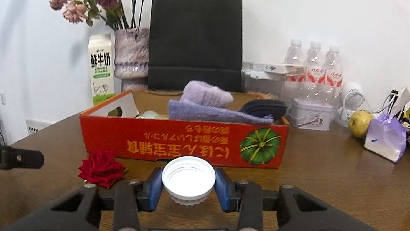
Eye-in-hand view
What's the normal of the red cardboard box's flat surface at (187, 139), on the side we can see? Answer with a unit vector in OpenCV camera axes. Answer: x=-0.06, y=0.34, z=-0.94
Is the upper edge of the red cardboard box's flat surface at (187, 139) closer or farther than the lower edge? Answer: Closer.
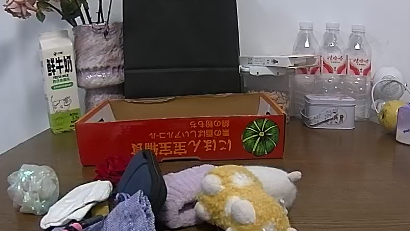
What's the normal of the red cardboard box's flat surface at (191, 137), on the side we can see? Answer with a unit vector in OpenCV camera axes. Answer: x=0.02, y=0.25, z=-0.97
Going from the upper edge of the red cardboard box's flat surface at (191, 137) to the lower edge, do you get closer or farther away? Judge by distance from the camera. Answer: Farther away.
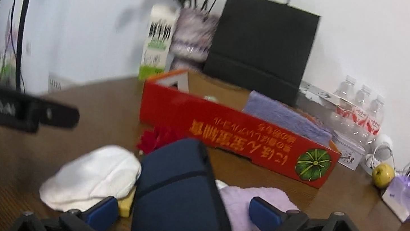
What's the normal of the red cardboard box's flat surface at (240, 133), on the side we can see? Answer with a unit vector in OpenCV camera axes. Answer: x=-0.21, y=0.32, z=-0.92
